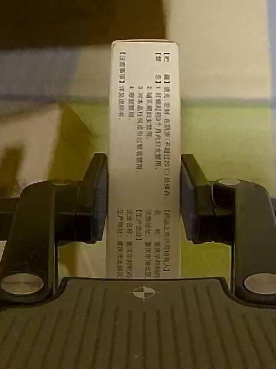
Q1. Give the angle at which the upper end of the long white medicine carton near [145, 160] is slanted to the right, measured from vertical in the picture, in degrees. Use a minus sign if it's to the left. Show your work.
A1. Ends: upper [147, 40]; lower [142, 278]
Result: 1

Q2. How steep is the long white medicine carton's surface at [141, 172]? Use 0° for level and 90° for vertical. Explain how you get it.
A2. Normal (right, down, forward): (0.00, -0.10, -0.99)
Up: (-0.13, -0.36, -0.93)
Result: 17°.

